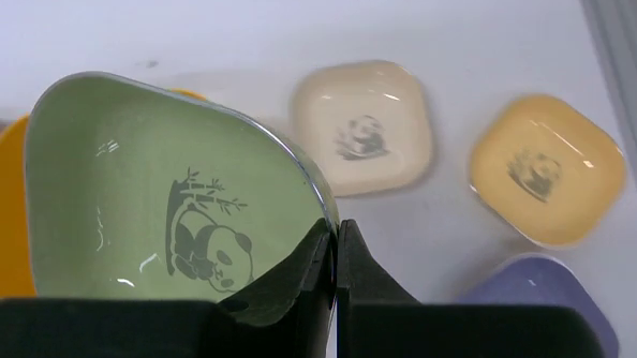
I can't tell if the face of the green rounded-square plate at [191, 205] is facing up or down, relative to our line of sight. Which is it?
down
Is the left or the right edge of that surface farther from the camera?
left
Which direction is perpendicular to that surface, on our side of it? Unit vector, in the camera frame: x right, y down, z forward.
(-0.25, 0.22, -0.94)
